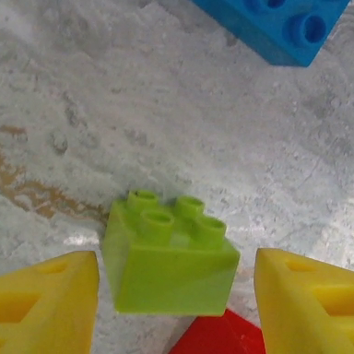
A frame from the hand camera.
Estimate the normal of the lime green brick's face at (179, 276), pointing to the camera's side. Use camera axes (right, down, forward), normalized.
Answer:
(0.25, 0.31, -0.92)
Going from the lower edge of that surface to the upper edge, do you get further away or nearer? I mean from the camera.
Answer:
Nearer.
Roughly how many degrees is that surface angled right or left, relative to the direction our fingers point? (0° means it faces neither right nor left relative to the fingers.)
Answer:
Right by 15°.
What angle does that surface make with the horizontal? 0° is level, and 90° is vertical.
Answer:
3°.
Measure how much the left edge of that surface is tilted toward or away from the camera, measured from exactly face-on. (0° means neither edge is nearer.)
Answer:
Toward by 18°.
